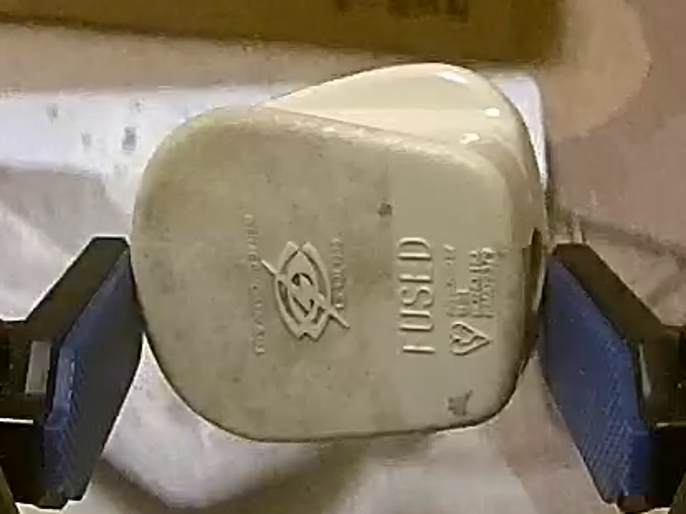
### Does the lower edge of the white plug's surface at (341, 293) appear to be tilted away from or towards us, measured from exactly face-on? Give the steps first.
Normal (right, down, forward): (-0.18, 0.30, -0.94)
Result: away

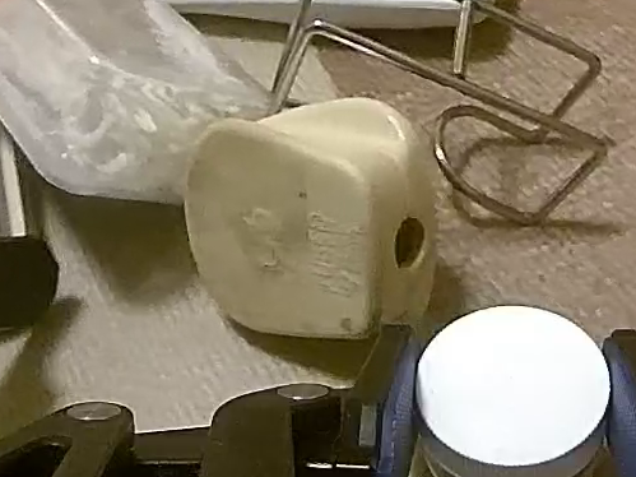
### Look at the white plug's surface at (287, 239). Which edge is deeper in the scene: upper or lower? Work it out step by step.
Normal (right, down, forward): (-0.64, 0.28, -0.72)
Result: lower

